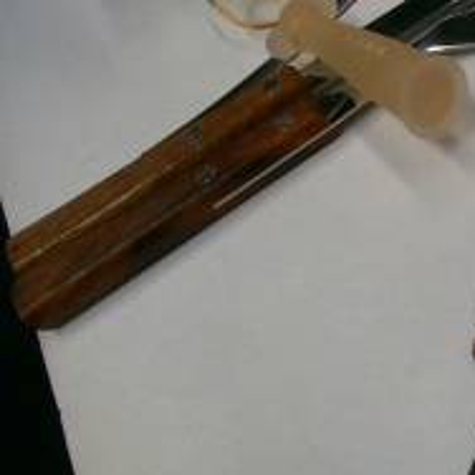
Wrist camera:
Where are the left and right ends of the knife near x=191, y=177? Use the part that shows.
x=5, y=307 and x=343, y=69

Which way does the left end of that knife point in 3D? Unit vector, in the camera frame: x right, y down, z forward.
x=-0.76, y=0.64, z=0.15

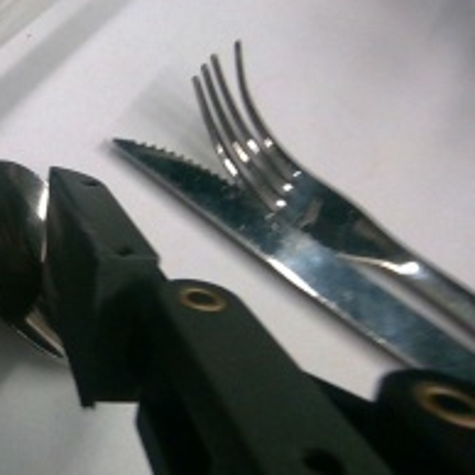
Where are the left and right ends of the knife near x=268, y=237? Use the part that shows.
x=121, y=134 and x=473, y=378

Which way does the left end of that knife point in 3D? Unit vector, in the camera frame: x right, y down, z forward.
x=-0.76, y=-0.60, z=-0.25

